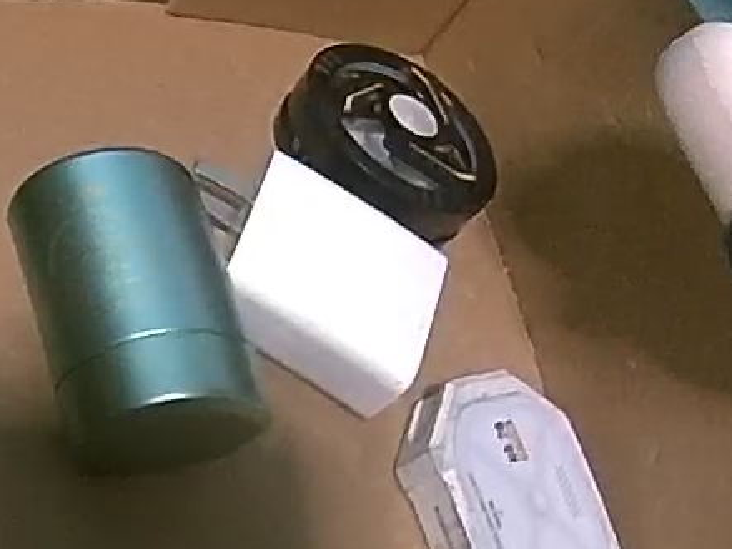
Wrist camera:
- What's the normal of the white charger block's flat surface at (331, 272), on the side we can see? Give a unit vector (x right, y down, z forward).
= x=0.49, y=-0.46, z=-0.74
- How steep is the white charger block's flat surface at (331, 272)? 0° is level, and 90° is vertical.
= 1°
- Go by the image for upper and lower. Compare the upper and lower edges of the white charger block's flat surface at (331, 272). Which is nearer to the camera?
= the lower edge
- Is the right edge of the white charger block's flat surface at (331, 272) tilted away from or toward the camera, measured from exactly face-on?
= away from the camera
